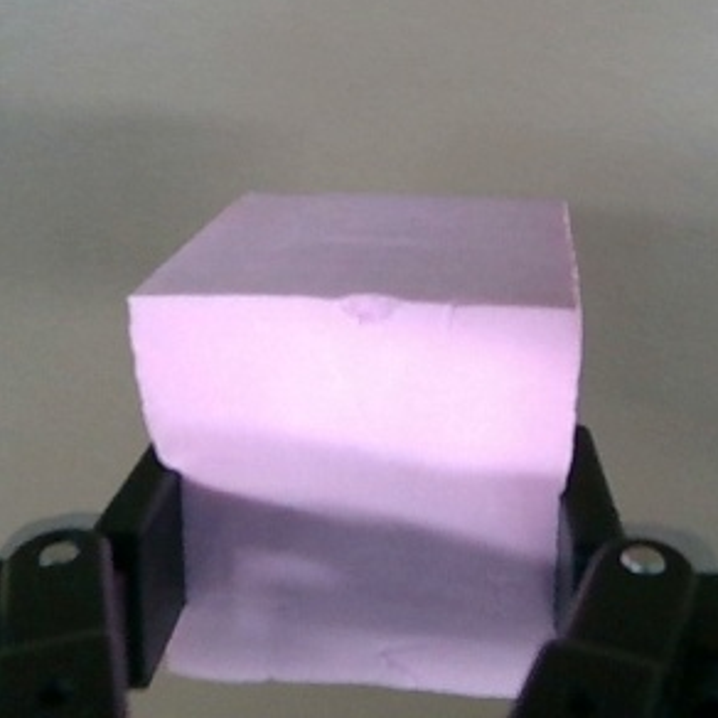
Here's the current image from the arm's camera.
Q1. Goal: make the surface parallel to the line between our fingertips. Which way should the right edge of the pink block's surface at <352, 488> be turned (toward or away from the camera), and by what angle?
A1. Turn it away from the camera by 5 degrees

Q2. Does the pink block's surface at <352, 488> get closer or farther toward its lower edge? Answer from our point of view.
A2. Farther

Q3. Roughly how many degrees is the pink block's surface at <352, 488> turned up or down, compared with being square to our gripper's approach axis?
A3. Down by 6 degrees

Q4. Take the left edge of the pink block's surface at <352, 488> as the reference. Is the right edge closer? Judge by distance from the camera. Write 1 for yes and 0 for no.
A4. 1

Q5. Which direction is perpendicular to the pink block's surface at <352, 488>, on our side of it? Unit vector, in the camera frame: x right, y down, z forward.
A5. [-0.16, 0.40, -0.90]

